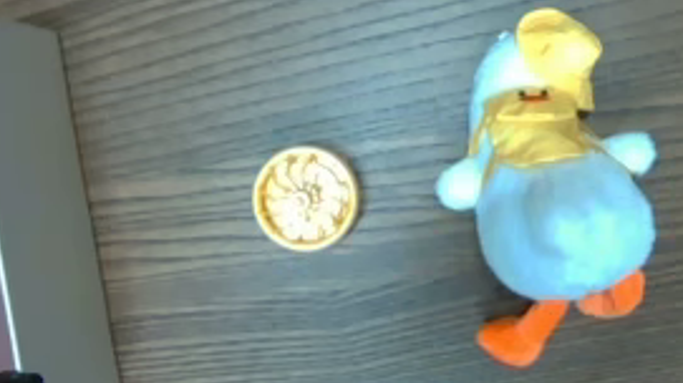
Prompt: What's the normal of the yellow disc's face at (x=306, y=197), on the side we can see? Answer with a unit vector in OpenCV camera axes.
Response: (-0.14, 0.08, -0.99)

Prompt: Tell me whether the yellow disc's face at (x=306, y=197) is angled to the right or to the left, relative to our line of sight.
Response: Left

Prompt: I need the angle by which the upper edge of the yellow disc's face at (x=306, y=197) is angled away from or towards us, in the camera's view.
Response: 5° towards

